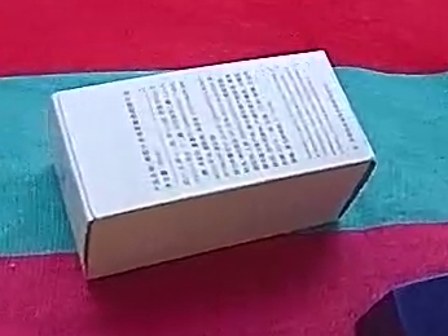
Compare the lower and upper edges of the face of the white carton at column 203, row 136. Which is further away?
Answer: The upper edge
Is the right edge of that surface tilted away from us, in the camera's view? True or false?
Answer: True
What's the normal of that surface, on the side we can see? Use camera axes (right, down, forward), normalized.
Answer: x=0.19, y=-0.52, z=-0.83
